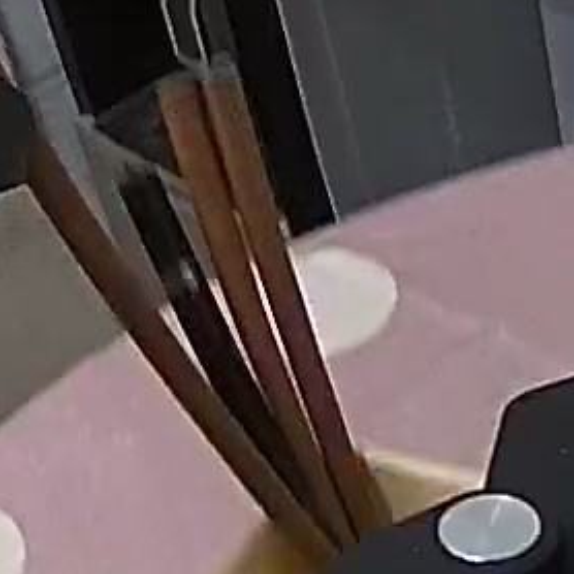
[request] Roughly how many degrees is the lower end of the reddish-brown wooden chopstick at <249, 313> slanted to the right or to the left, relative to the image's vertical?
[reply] Right by 20 degrees
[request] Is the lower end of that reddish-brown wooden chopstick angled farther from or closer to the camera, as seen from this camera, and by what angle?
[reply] Farther by 11 degrees
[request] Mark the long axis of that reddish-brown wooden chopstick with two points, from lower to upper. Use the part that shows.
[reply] <340, 545> and <172, 77>
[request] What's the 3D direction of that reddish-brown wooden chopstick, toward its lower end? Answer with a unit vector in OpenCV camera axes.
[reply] [0.31, 0.93, 0.17]
